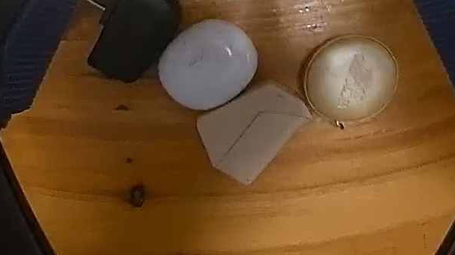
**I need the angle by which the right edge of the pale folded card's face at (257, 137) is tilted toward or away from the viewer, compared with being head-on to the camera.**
toward the viewer by 3 deg

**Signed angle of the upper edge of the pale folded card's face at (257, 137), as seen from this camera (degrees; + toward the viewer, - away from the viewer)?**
17

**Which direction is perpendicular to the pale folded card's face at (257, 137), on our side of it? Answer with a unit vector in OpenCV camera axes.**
x=-0.12, y=0.27, z=-0.96

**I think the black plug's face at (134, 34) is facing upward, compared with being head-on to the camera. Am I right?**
no

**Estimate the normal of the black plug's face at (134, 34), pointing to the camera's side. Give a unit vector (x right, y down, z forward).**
x=0.01, y=0.34, z=-0.94

